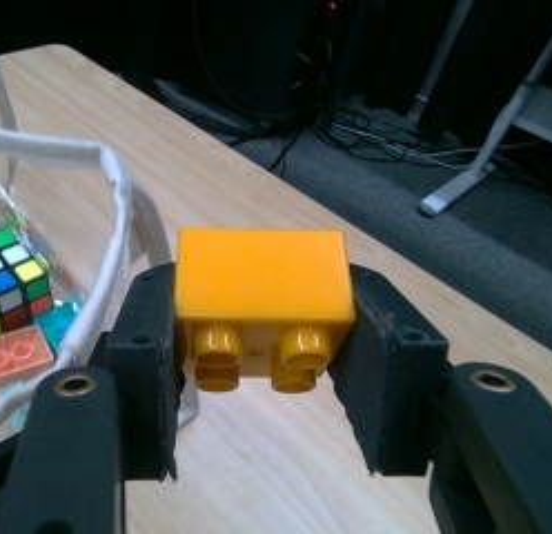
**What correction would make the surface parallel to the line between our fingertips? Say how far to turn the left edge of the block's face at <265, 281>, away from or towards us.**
Turn it away from us by 1 degree

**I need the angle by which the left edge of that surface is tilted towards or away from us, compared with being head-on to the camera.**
Towards us by 8 degrees

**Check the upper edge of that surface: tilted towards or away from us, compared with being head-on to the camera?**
Away from us

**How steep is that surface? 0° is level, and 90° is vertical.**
15 degrees

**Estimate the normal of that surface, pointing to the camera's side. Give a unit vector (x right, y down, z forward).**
x=0.13, y=-0.50, z=-0.85

